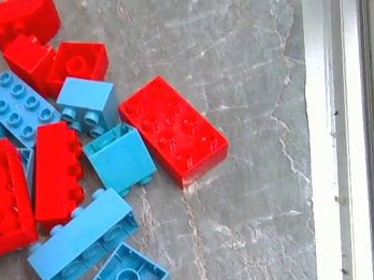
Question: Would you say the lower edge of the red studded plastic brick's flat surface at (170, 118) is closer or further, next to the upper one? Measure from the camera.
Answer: Closer

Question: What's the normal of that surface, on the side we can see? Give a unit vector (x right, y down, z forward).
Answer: x=-0.04, y=-0.48, z=-0.88

